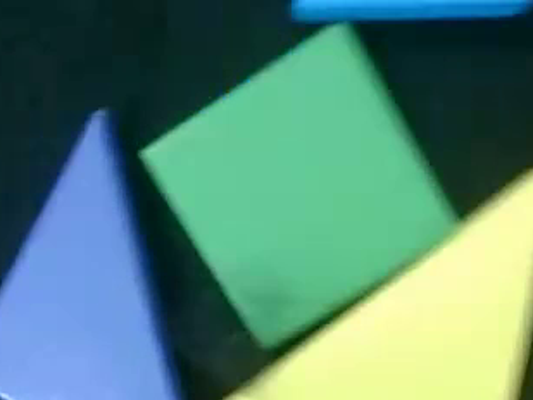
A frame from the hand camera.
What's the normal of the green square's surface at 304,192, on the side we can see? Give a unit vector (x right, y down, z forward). (0.03, -0.05, -1.00)
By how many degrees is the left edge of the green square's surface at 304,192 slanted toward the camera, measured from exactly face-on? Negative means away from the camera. 5
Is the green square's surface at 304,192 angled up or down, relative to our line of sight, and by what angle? Up by 3°
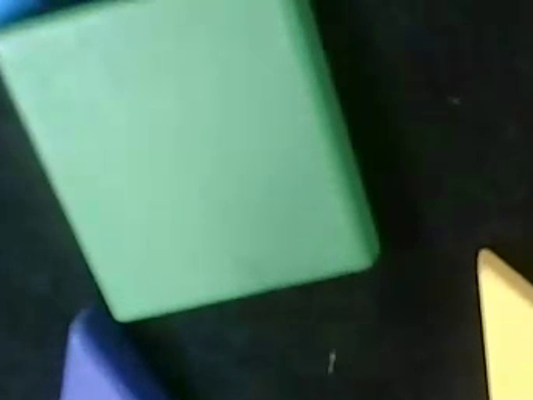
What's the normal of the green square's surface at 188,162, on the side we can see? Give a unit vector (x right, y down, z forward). (-0.27, 0.20, -0.94)
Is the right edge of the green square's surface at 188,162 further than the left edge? Nope
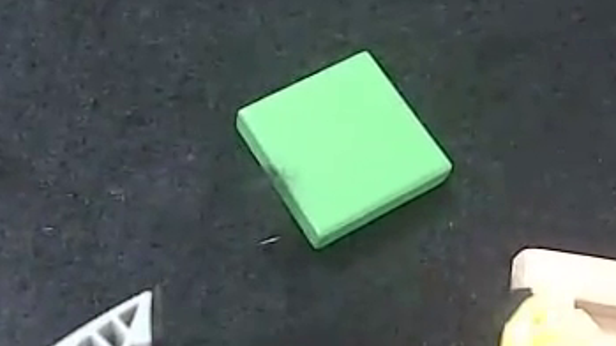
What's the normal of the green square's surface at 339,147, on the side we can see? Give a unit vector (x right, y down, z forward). (0.10, -0.40, -0.91)
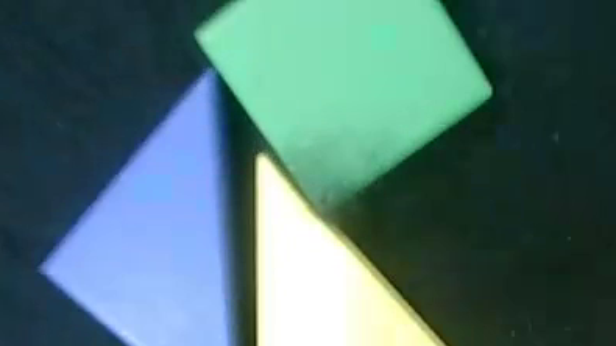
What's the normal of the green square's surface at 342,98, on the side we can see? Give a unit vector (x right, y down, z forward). (-0.18, 0.08, -0.98)
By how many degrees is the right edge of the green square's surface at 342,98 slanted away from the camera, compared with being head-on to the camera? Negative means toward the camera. -8
